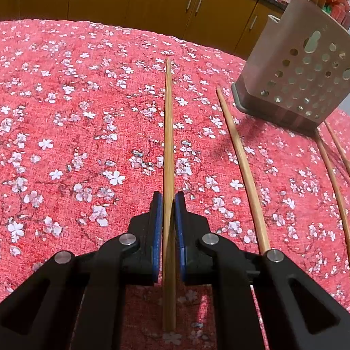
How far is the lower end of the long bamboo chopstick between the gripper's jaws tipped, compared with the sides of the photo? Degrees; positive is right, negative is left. 0
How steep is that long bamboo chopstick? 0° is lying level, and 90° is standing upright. 1°
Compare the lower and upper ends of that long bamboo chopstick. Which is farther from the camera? upper
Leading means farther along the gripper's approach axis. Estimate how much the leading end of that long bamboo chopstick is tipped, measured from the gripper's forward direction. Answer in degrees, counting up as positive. 35
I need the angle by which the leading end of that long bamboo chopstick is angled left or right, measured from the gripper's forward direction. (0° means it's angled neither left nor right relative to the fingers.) 0°
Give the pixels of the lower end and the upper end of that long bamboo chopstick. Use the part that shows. 169,331 and 168,57
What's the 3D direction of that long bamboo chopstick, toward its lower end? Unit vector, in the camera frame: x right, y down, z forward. [0.02, 0.85, -0.53]
